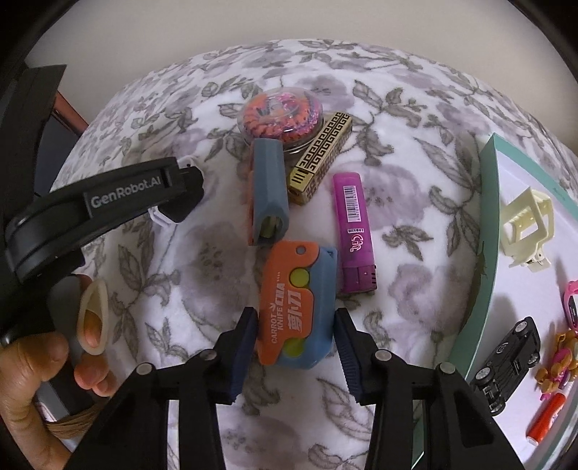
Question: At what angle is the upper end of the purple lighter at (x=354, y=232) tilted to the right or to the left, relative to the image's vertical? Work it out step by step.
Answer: Ends: upper (x=344, y=172); lower (x=362, y=292)
Result: 8° left

